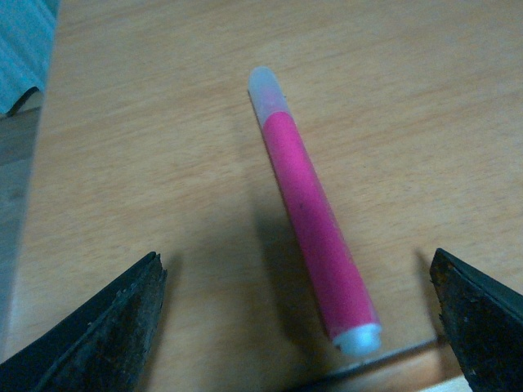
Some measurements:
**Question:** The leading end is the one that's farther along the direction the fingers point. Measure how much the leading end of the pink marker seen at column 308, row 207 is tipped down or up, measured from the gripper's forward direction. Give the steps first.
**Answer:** Ends: upper column 254, row 69; lower column 364, row 355
Axis, lower to upper (right, down, forward): (-0.23, -0.79, 0.57)
Fingers: (0.00, -0.49, 0.87)
Result: 25° up

